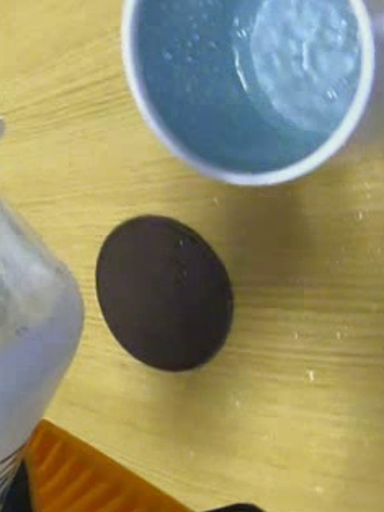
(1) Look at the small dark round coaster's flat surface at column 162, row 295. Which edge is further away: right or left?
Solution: left
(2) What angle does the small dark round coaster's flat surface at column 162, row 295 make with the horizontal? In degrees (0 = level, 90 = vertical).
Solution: 0 degrees
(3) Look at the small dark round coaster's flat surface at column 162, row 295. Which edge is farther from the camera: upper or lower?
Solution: lower
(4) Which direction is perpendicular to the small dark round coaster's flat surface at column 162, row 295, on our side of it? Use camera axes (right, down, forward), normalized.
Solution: x=-0.54, y=0.29, z=-0.79
